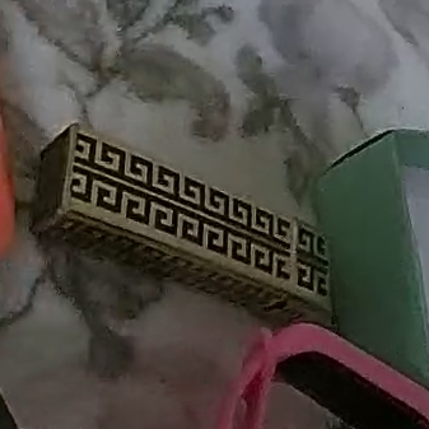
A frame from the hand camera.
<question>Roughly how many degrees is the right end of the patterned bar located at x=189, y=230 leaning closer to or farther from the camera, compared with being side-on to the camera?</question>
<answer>farther from the camera by 35 degrees</answer>
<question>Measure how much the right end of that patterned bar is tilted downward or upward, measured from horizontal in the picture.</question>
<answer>downward by 22 degrees</answer>
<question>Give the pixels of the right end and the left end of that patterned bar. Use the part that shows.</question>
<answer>x=338, y=294 and x=37, y=169</answer>
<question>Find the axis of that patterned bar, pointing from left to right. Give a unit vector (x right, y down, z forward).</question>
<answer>x=0.76, y=0.31, z=0.57</answer>
